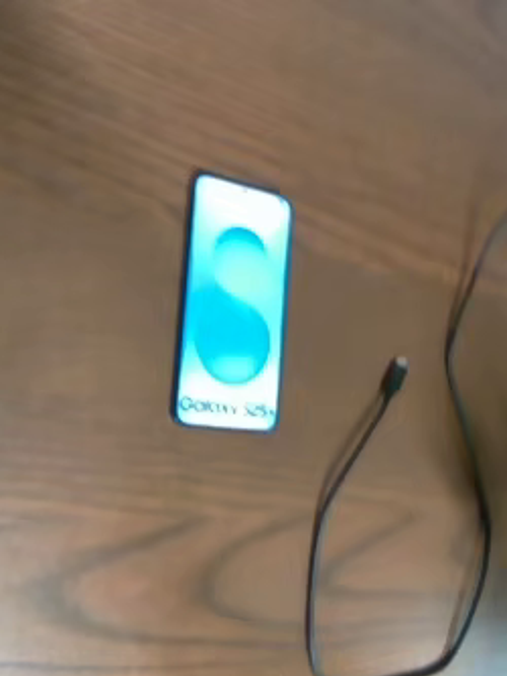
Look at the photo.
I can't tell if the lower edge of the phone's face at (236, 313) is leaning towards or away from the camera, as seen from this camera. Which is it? Towards the camera.
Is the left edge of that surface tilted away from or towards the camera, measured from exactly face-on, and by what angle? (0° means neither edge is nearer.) Towards the camera by 32°.
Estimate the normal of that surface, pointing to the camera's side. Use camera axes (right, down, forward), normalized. (0.55, -0.09, -0.83)
